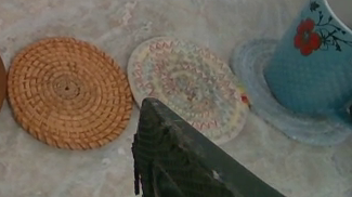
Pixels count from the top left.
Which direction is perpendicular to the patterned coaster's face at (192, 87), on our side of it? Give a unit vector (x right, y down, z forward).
x=0.39, y=-0.50, z=-0.77

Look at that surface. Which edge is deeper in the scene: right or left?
The right edge

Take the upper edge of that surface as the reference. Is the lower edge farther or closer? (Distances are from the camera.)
Closer

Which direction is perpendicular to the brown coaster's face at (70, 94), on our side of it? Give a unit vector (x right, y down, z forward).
x=0.38, y=-0.51, z=-0.78

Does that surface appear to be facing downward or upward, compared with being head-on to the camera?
Upward

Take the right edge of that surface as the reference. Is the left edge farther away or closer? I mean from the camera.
Closer

